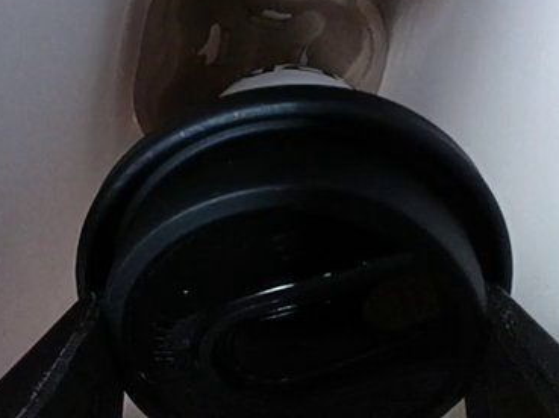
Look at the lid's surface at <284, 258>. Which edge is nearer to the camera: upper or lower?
upper
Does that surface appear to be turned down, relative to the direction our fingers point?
no
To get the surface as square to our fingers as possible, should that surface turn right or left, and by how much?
turn it left by 2°
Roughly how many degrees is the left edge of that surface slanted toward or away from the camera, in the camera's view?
toward by 2°
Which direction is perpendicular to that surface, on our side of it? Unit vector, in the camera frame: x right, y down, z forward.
x=0.02, y=0.40, z=-0.92
